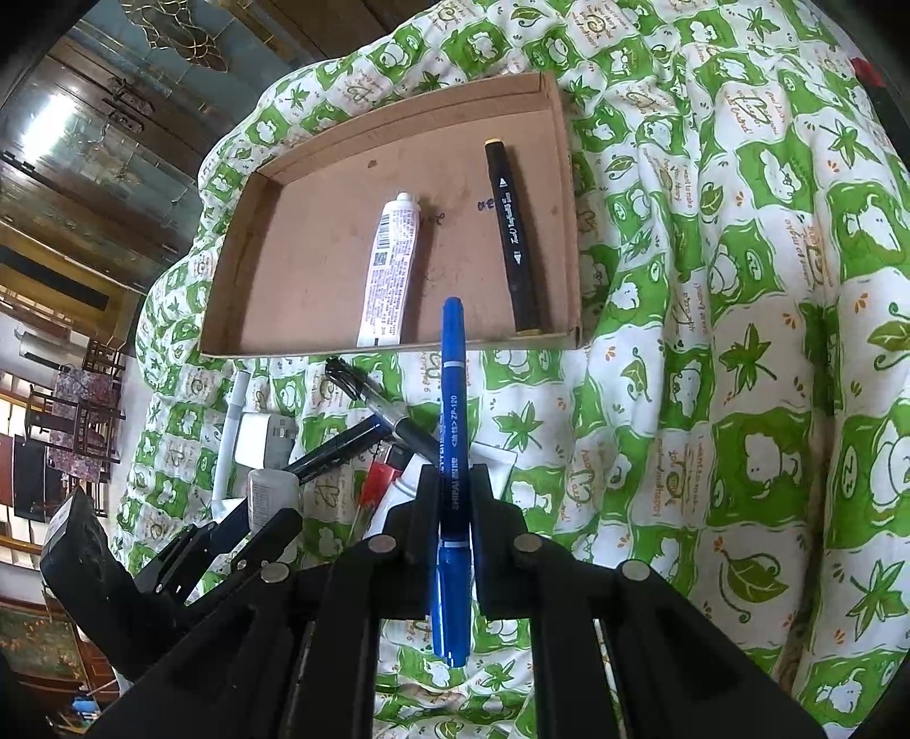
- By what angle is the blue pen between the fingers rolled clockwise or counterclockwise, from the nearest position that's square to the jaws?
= 0°
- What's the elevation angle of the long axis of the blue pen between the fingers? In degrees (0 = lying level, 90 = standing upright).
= 5°
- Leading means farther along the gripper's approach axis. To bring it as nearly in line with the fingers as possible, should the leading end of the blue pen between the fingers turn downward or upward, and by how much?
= Turn it 60° down
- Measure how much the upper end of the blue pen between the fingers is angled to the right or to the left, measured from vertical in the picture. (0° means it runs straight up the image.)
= 0°
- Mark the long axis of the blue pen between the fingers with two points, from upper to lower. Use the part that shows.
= (453, 297) and (454, 667)
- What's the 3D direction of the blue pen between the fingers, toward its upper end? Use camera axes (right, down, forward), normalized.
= (0.00, -0.96, 0.29)
